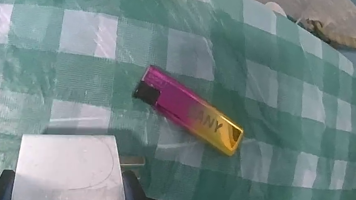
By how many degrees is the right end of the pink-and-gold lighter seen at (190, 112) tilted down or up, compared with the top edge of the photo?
Down by 35°.
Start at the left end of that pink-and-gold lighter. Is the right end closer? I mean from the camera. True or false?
False.
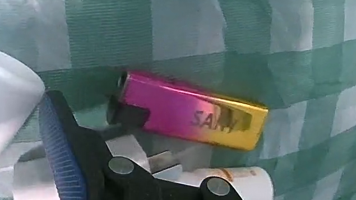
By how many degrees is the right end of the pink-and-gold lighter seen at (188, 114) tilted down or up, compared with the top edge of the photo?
Down by 15°.
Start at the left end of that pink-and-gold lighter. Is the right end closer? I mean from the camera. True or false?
False.
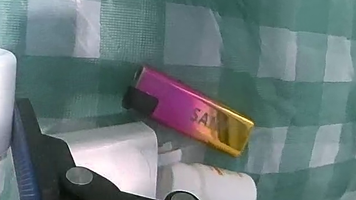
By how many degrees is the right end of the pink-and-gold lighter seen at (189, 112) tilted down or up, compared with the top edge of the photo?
Down by 27°.
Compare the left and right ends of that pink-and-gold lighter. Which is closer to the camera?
Left.
